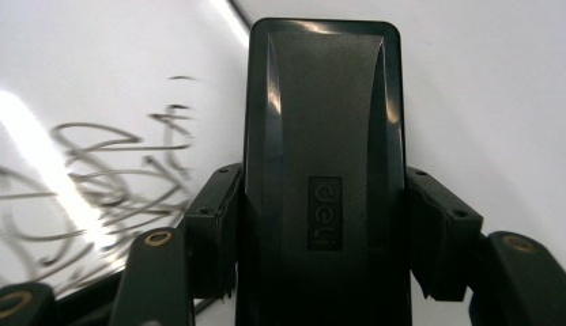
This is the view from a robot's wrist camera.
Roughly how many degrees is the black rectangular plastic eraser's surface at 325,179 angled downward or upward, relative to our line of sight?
Up by 5 degrees.
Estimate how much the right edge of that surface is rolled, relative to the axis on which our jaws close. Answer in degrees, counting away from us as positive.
0
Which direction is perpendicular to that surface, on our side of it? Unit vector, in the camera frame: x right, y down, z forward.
[-0.01, -0.15, -0.99]
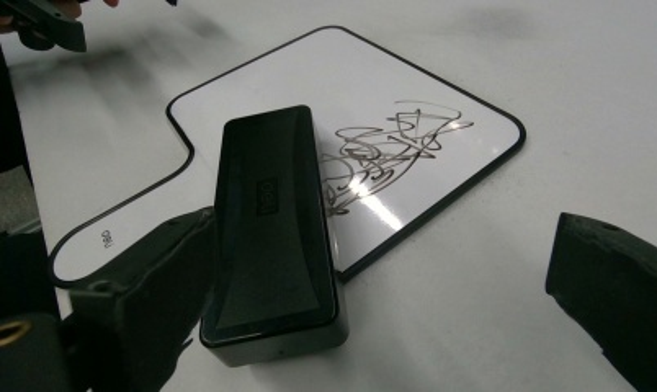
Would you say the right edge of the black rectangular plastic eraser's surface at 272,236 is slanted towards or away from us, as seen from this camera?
Towards.
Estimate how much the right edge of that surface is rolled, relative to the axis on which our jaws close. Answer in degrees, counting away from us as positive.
-8
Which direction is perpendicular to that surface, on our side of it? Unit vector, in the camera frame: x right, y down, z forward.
[-0.16, -0.62, -0.77]
